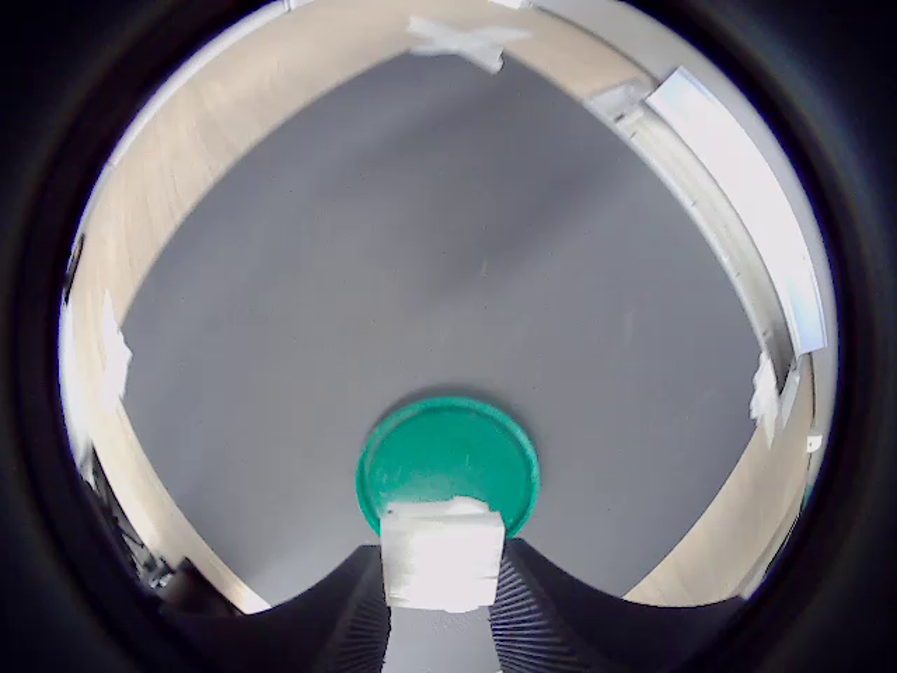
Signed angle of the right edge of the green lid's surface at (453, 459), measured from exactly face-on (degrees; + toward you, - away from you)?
-4
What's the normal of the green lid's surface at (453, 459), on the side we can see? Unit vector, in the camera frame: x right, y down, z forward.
(0.05, -0.07, -1.00)
